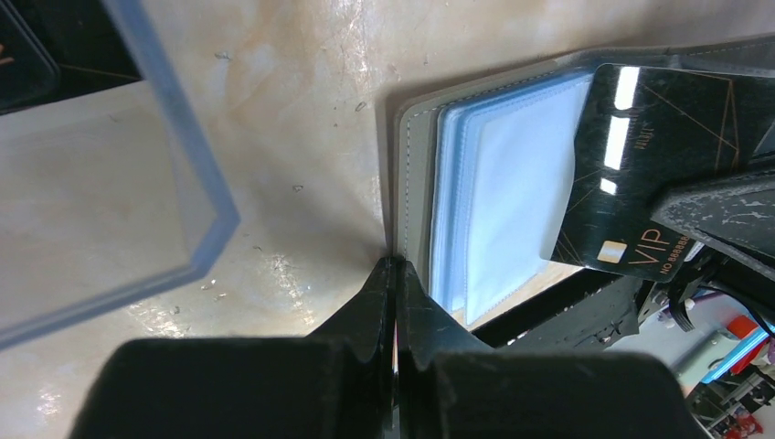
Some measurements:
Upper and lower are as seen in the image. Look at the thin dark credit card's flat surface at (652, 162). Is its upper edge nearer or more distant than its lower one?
Nearer
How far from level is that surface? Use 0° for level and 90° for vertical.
45 degrees
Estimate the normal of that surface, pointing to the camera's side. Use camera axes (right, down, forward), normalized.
(-0.33, 0.59, -0.74)
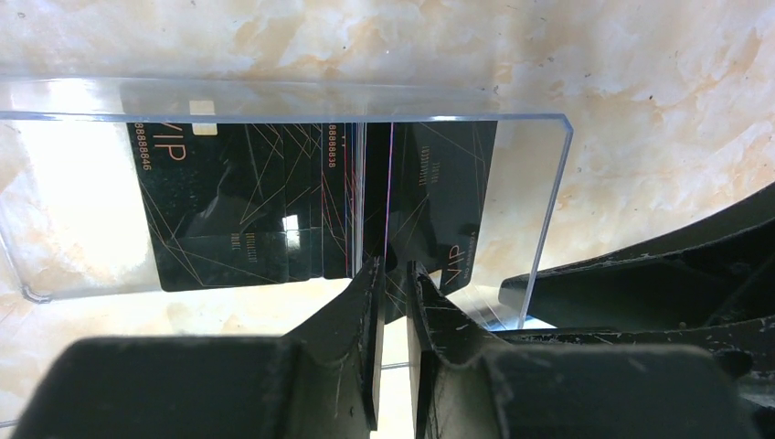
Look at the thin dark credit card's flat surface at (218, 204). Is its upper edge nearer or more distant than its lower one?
Nearer
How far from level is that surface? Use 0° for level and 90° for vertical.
3 degrees
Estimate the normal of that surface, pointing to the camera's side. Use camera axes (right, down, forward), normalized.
(0.19, 0.46, -0.87)
